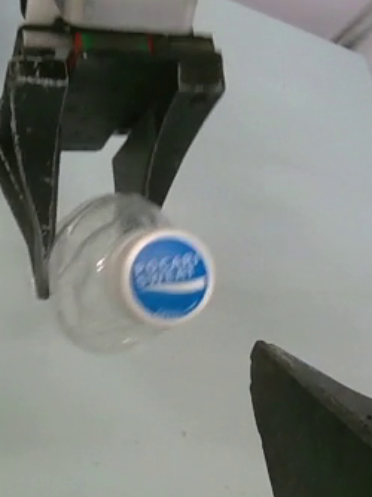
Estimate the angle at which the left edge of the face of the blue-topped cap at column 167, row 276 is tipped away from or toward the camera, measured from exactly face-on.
toward by 23°

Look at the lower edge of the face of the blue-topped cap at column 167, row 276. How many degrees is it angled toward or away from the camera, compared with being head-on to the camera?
away by 3°

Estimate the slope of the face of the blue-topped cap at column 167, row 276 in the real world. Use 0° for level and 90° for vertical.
29°

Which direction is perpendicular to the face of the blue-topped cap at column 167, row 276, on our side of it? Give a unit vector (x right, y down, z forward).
(0.42, 0.01, -0.91)

